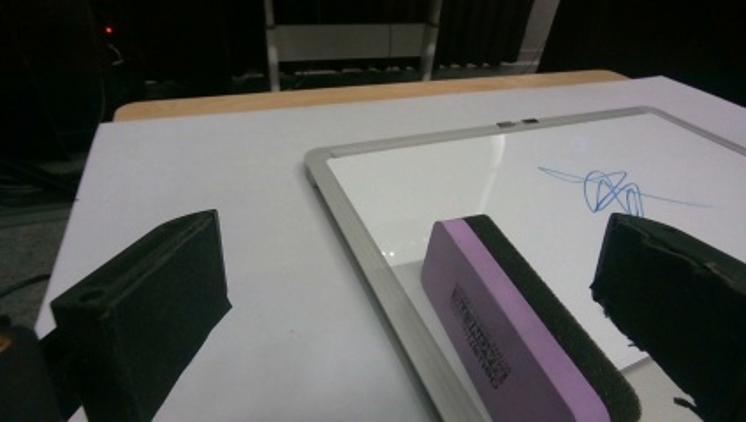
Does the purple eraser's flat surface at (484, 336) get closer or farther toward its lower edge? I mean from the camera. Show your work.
Normal (right, down, forward): [-0.94, 0.08, -0.32]
Result: Farther
